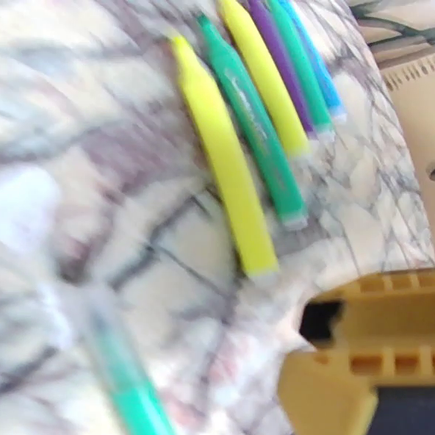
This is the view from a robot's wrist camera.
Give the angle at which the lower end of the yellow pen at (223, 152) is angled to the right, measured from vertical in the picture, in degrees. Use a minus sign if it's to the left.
20
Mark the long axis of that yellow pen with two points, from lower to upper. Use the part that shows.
(263, 274) and (174, 35)
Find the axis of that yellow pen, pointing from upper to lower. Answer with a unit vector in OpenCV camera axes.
(0.29, 0.96, 0.03)
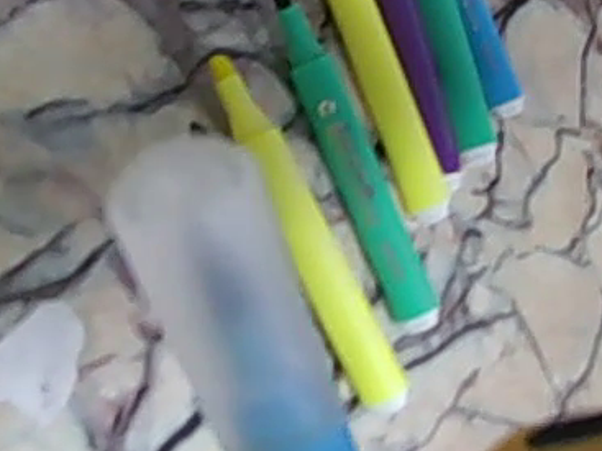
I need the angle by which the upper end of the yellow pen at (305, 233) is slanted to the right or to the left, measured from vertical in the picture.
25 degrees left
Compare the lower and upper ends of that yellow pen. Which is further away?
Lower
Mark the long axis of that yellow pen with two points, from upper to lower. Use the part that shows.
(221, 53) and (390, 411)
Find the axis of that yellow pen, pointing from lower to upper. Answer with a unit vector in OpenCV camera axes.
(-0.42, -0.89, -0.16)
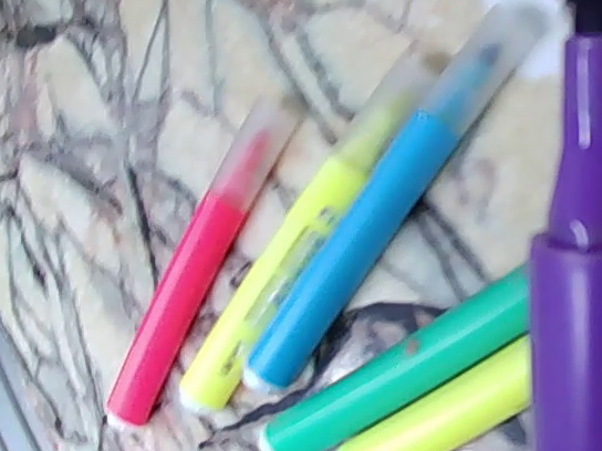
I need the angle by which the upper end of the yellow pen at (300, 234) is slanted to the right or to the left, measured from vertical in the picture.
34 degrees right
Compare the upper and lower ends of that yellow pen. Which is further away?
Lower
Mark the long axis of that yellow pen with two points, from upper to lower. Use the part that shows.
(423, 59) and (190, 409)
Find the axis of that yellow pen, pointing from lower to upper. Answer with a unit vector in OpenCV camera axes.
(0.56, -0.80, -0.22)
